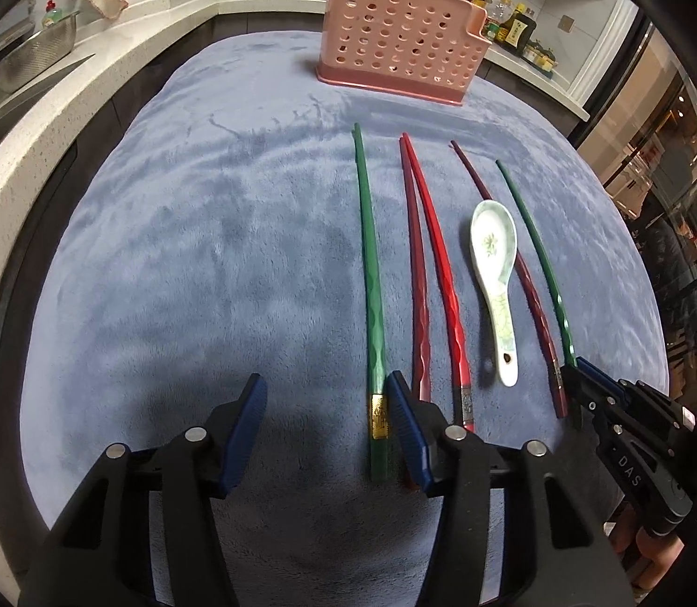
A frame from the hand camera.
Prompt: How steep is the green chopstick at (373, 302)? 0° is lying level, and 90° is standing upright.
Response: 1 degree.

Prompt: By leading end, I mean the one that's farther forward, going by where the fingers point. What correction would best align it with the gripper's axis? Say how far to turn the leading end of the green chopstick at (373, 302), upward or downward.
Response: Turn it 51 degrees downward.

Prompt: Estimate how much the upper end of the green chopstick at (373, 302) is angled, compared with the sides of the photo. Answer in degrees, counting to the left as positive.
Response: 3

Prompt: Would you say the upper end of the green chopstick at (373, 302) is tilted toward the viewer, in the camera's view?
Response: No.

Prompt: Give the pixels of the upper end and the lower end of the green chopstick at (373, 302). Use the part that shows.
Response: (356, 123) and (377, 482)

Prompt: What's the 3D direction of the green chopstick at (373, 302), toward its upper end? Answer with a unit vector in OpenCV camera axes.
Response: [-0.02, -0.91, 0.40]

